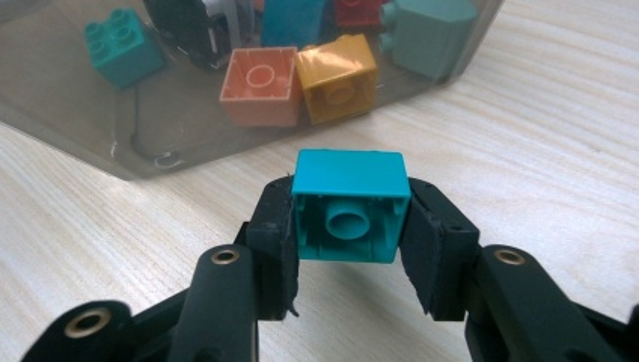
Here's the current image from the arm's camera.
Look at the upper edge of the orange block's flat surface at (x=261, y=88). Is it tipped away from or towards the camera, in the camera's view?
Towards.
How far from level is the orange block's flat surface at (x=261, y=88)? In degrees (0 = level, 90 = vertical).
85 degrees.
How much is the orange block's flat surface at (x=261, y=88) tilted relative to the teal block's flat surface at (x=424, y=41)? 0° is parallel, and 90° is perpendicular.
2 degrees.
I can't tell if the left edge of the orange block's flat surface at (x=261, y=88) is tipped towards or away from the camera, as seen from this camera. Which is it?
Towards.
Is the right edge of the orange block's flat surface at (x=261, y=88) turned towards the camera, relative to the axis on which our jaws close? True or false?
False.
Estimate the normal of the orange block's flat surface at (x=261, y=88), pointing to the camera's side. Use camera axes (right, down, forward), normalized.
x=0.31, y=0.88, z=-0.37
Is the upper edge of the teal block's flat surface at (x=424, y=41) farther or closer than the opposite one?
Closer.
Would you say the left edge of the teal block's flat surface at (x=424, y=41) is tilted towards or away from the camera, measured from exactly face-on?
Towards.
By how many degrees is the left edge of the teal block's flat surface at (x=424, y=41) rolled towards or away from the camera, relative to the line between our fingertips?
18 degrees towards.
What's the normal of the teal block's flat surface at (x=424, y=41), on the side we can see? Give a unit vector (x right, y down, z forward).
x=0.32, y=0.86, z=-0.39
